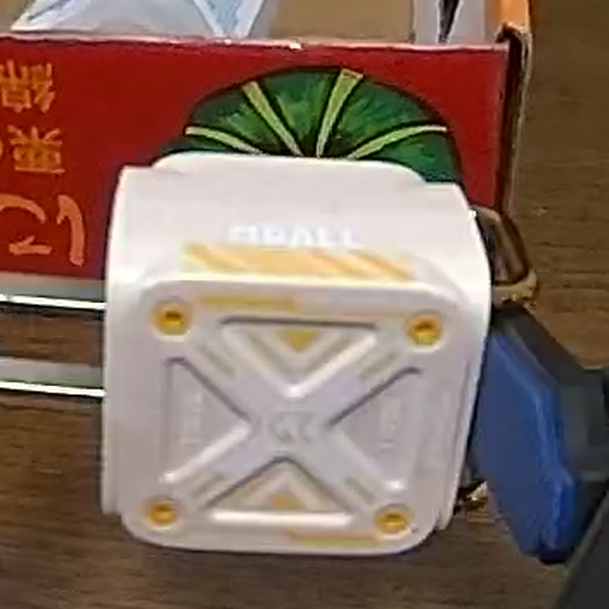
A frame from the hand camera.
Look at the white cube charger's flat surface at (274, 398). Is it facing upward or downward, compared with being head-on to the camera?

down

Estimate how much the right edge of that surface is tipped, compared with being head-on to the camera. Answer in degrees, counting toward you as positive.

-2

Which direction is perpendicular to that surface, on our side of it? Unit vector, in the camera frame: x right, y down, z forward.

[0.05, 0.48, -0.87]

